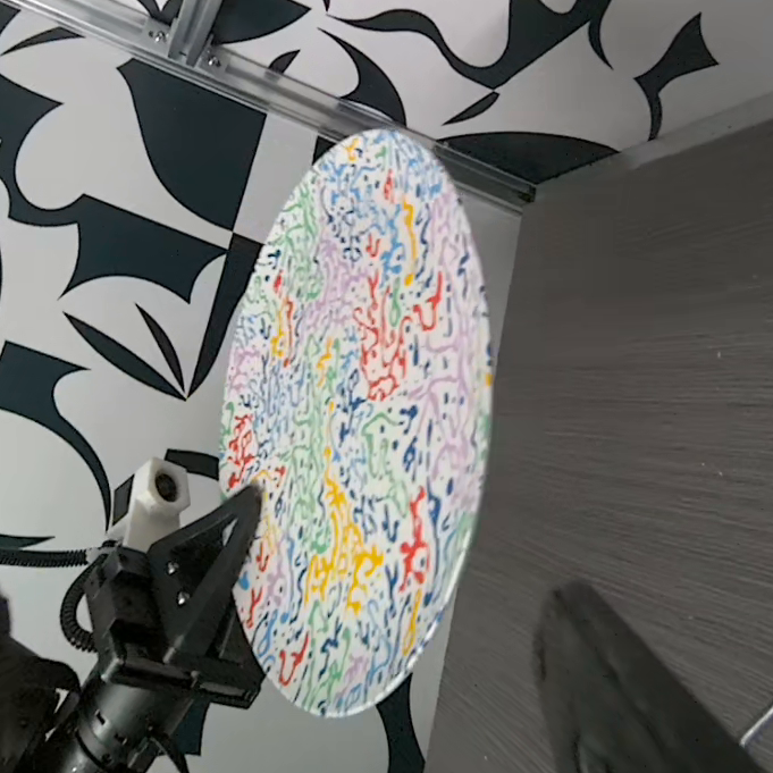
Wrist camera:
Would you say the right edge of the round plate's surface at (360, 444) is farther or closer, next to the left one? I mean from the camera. closer
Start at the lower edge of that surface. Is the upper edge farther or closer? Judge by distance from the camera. farther
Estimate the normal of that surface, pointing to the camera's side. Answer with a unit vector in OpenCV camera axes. x=-0.84, y=-0.11, z=-0.53
